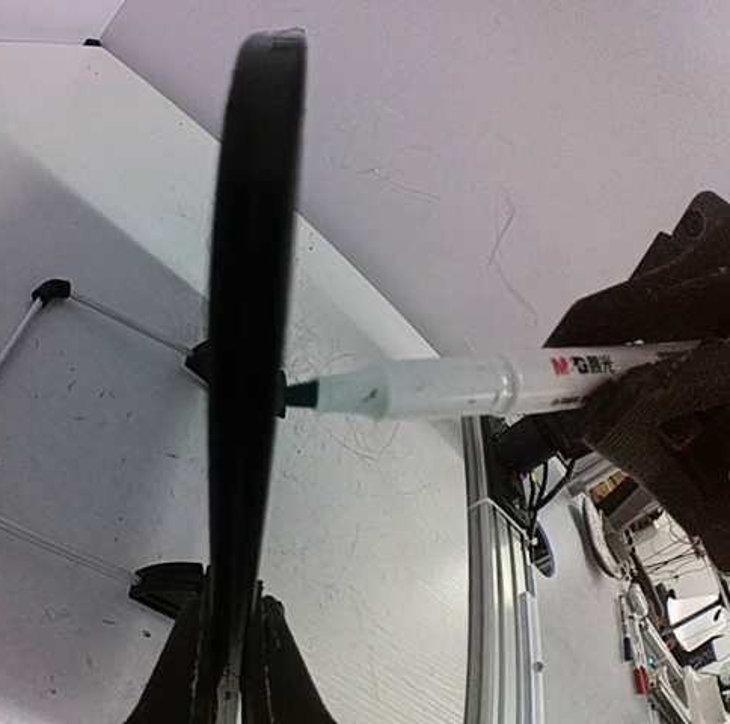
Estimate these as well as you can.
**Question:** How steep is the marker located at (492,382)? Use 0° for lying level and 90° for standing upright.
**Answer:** 33°

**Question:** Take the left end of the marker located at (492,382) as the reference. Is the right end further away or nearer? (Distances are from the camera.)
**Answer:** Further away

